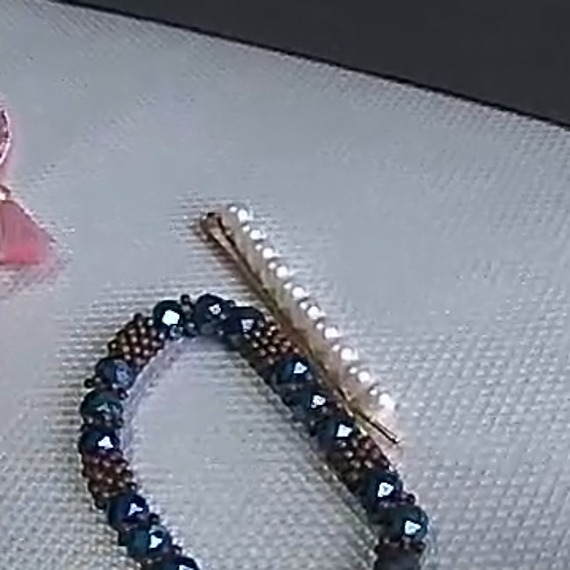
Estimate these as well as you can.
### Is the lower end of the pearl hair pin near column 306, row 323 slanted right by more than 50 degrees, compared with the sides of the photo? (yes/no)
No.

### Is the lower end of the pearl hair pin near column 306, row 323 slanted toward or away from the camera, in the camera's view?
Toward.

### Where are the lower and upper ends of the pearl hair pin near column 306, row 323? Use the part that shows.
column 398, row 439 and column 216, row 206

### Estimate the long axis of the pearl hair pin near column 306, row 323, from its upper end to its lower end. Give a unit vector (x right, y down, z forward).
(0.49, 0.62, -0.61)

